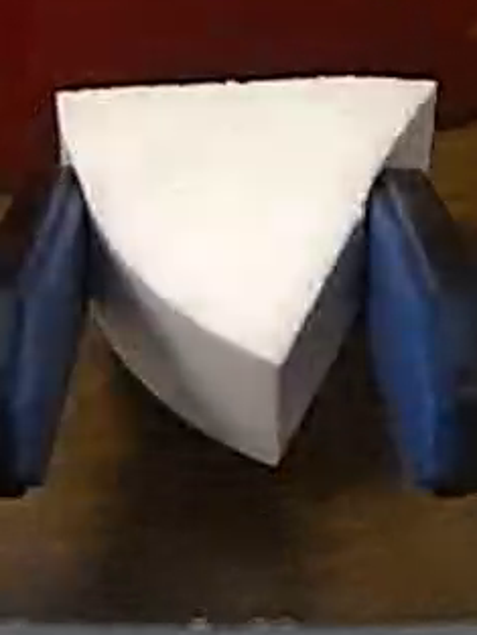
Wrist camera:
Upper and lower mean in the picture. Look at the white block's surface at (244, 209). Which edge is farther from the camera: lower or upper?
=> upper
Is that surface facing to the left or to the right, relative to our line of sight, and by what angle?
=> 8 degrees left
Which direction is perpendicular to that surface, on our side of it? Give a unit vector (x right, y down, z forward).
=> x=-0.09, y=-0.71, z=-0.70
